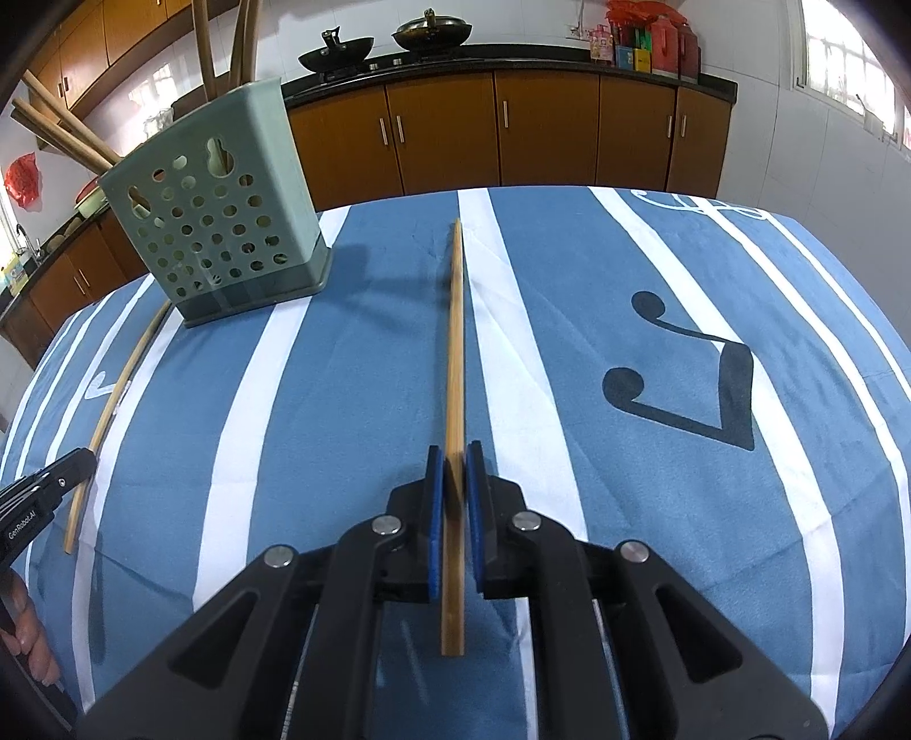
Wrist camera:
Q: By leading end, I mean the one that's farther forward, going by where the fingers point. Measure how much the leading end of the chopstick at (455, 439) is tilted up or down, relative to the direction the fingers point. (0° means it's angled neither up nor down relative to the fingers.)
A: 34 degrees up
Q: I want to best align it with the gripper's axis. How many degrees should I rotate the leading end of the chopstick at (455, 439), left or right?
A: Turn it 1 degree left
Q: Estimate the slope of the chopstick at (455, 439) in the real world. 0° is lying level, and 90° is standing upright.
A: 2 degrees
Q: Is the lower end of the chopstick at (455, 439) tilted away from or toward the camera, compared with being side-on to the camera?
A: Toward
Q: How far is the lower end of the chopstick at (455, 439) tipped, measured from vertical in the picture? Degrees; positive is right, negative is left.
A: -1
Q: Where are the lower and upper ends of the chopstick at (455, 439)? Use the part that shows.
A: (453, 656) and (457, 219)
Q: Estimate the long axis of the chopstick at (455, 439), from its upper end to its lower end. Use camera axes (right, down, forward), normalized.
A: (-0.01, 0.75, -0.67)
